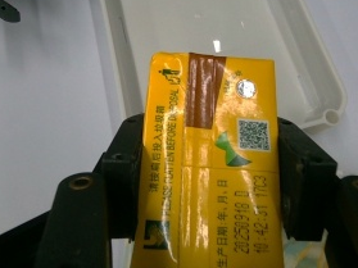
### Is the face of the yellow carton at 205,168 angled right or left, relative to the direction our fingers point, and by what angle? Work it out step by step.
Normal (right, down, forward): [0.01, -0.25, -0.97]
Fingers: [-0.01, -0.37, 0.93]
Result: 0°.

